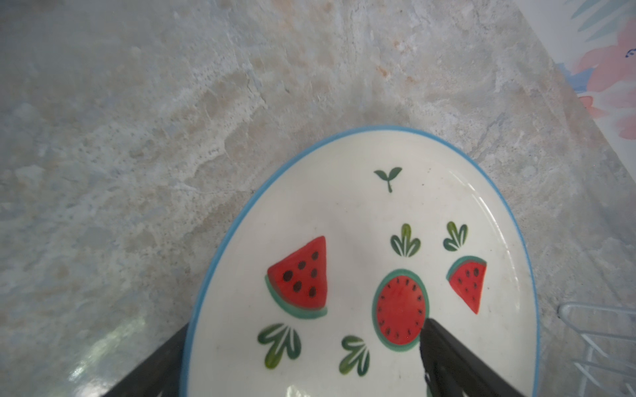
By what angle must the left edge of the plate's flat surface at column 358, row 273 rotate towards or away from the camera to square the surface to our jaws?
Turn it 20 deg away from the camera
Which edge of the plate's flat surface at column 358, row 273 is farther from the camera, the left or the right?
The right edge
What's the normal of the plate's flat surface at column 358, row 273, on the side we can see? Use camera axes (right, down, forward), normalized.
[0.37, -0.09, -0.93]
